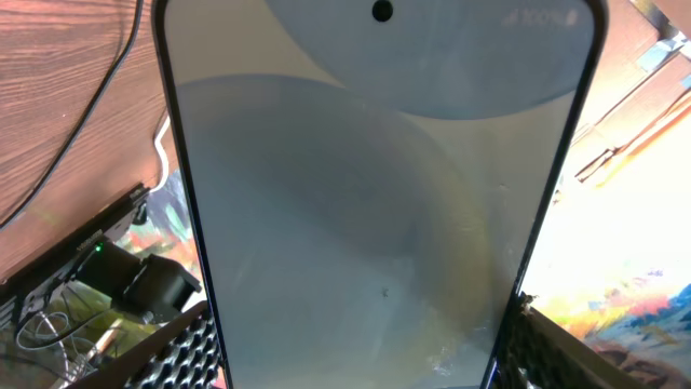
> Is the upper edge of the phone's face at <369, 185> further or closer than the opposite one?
Closer
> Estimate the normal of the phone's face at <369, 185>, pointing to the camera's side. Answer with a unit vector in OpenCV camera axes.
[-0.05, 0.39, -0.92]
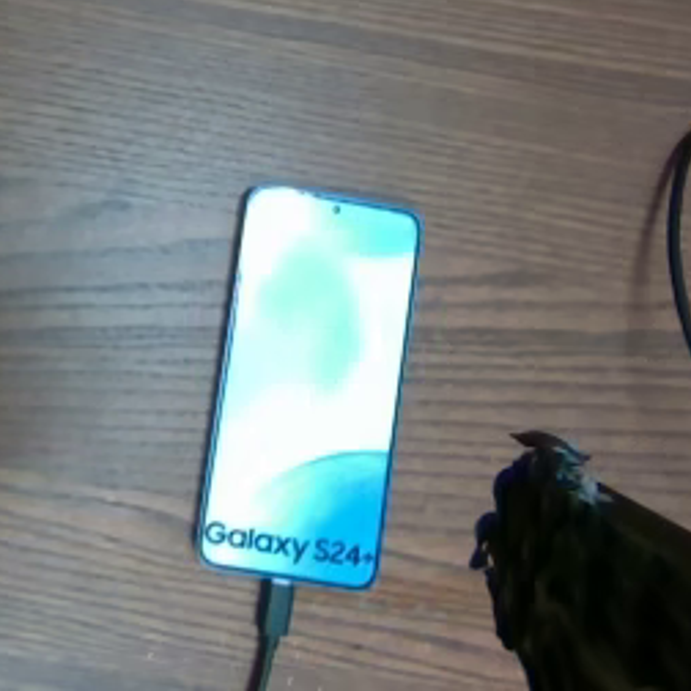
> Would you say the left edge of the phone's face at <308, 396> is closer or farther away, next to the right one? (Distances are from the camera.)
Closer
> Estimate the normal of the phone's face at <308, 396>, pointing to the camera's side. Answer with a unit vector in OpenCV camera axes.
[0.37, 0.07, -0.93]
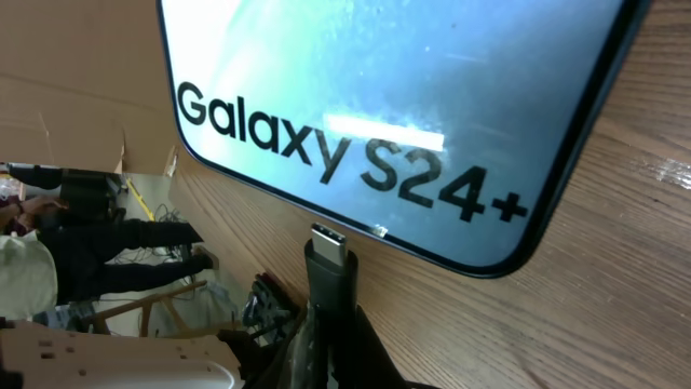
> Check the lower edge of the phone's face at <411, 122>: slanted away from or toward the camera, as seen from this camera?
Away
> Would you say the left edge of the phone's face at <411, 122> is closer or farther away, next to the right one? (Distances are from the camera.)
Farther away
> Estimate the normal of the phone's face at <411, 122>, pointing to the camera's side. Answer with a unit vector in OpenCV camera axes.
[-0.47, 0.32, -0.82]
